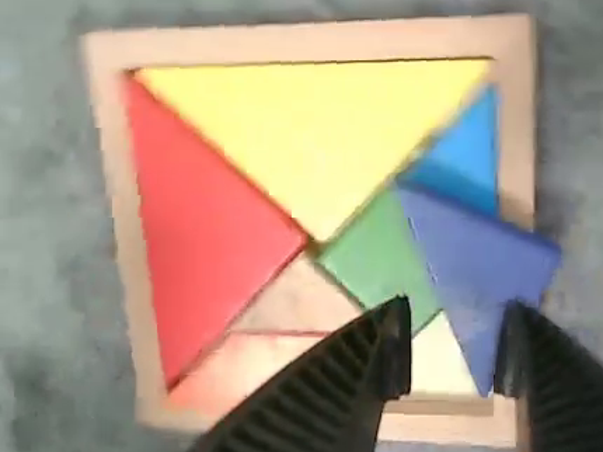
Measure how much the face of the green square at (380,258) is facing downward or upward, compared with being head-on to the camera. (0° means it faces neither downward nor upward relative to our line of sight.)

Down by 17°

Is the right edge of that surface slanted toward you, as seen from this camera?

Yep

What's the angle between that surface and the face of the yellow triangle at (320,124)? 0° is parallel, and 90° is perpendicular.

2°

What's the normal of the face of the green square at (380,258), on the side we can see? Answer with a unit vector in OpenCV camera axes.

x=-0.35, y=0.23, z=-0.91

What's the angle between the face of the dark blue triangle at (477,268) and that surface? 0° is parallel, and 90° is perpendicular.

2°

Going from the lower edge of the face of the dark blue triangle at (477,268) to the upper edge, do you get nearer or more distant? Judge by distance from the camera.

Nearer

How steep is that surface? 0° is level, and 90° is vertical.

1°

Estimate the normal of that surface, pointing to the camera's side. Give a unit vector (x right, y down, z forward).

x=-0.37, y=0.25, z=-0.89

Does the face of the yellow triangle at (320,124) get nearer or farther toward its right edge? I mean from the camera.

Nearer

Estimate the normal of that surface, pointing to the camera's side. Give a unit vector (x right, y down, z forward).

x=-0.33, y=0.25, z=-0.91

